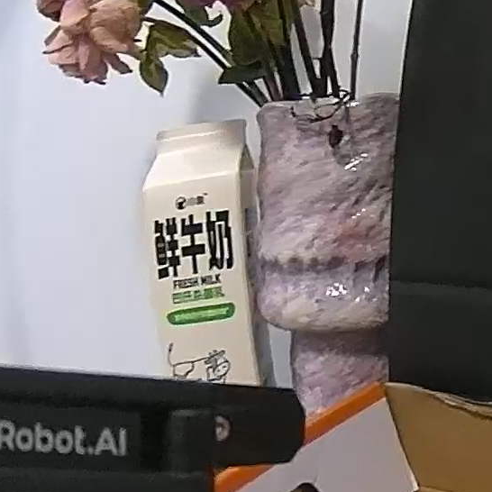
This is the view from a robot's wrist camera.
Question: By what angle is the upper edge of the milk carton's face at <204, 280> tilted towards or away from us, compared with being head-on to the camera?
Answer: 9 deg towards us.

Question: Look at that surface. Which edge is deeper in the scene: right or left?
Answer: The left edge.

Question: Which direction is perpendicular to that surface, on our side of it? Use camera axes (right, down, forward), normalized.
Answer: (-0.18, 0.11, -0.98)

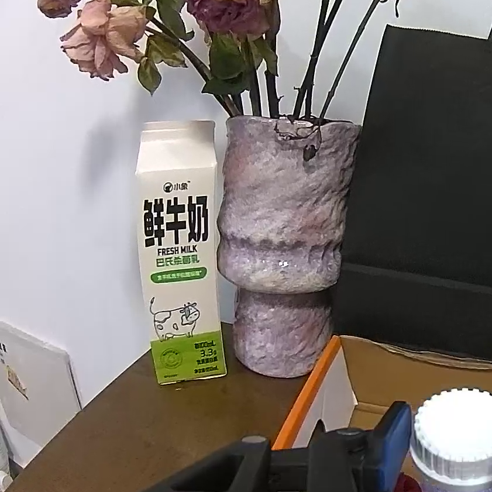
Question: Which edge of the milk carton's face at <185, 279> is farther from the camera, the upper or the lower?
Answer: The lower edge.

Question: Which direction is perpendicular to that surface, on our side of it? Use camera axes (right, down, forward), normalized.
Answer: (0.16, 0.27, -0.95)

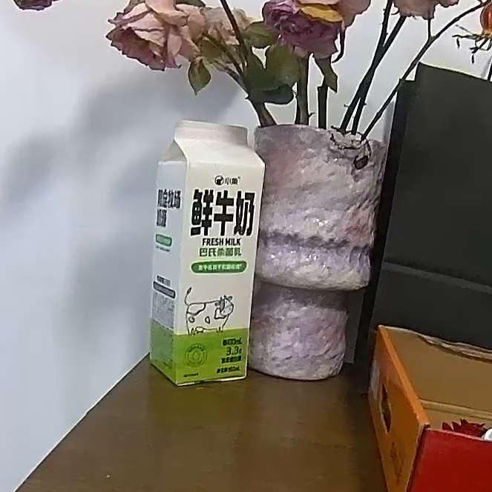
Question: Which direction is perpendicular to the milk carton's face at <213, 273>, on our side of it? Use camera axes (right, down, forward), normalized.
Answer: (0.46, 0.13, -0.88)

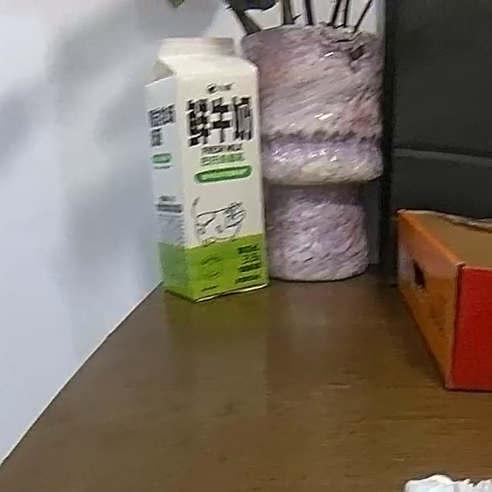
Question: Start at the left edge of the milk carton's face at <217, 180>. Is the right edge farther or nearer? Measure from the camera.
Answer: Farther.

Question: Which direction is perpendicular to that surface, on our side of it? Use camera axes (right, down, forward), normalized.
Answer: (0.48, 0.12, -0.87)

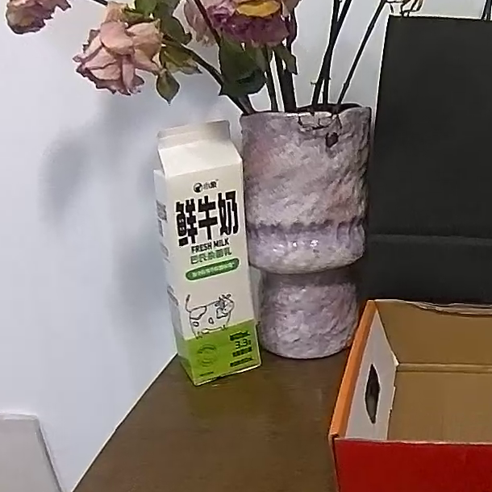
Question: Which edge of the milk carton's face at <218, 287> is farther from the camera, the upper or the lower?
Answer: The lower edge.

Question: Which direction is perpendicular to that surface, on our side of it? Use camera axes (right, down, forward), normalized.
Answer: (0.29, 0.20, -0.94)

